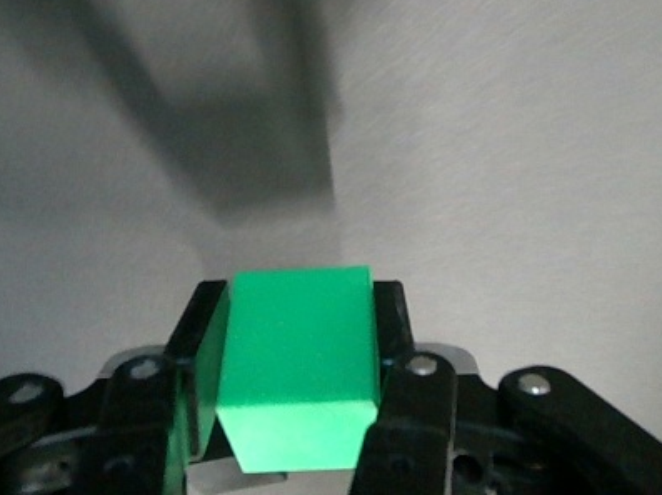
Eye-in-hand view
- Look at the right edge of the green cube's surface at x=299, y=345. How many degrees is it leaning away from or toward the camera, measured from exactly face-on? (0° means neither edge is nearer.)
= Toward by 5°.
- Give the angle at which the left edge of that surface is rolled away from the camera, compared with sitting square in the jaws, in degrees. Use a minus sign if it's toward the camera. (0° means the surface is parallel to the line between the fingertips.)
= 1
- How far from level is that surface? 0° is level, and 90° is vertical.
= 86°.
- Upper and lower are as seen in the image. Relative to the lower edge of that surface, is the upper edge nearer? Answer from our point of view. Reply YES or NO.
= NO
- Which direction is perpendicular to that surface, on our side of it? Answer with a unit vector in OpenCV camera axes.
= [-0.04, -0.64, -0.77]
